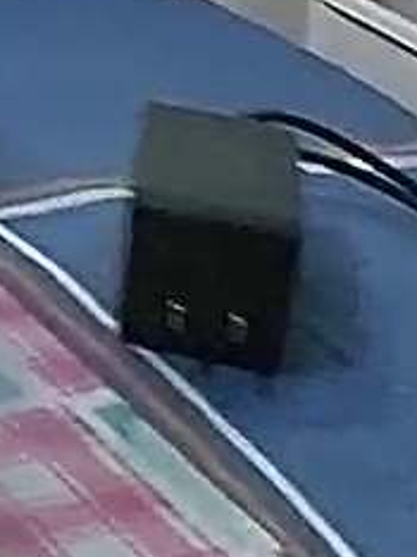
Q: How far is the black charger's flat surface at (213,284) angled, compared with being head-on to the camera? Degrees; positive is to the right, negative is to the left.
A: 0
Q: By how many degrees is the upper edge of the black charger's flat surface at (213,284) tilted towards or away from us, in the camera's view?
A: 26 degrees towards us
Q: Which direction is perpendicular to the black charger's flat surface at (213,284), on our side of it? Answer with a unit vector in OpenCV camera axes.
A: (0.00, 0.43, -0.90)
